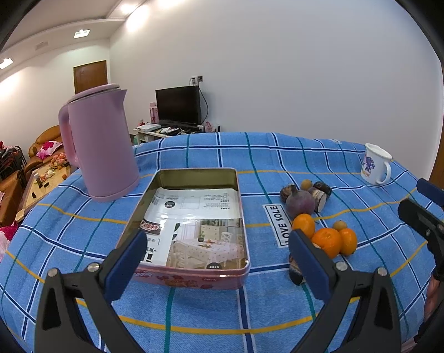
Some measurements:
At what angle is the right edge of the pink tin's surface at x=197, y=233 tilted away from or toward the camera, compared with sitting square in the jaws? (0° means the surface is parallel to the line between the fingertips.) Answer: toward the camera by 1°
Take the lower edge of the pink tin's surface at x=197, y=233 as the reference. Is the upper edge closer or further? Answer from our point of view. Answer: further
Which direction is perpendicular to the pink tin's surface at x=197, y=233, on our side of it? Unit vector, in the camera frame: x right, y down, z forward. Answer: x=0.01, y=-0.85, z=-0.52
